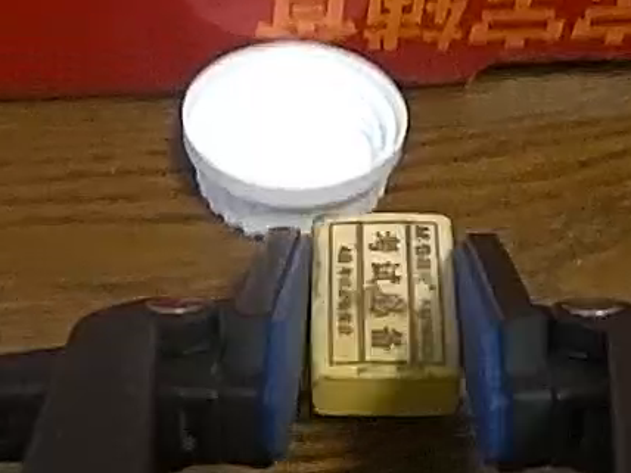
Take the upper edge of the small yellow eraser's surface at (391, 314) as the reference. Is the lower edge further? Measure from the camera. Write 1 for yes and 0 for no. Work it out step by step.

Normal (right, down, forward): [-0.10, -0.68, -0.73]
Result: 0

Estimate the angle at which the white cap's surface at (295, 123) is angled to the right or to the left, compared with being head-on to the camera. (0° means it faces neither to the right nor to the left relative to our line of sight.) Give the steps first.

Normal (right, down, forward): [0.05, -0.62, -0.78]
Result: To the right by 3 deg.

